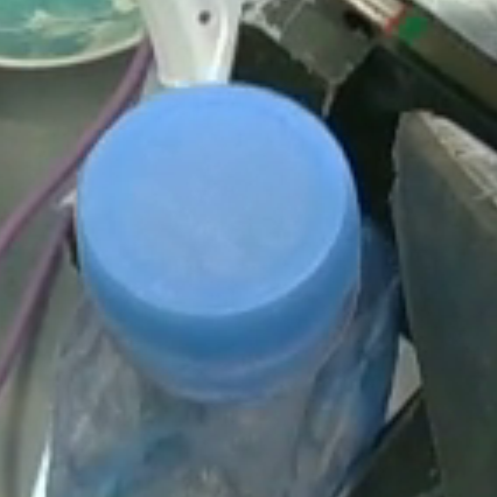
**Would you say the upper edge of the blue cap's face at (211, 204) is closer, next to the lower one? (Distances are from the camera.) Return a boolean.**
False

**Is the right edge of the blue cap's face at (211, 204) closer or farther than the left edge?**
Closer

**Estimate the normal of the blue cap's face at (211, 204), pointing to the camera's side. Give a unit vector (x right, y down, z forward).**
[-0.11, -0.39, -0.92]

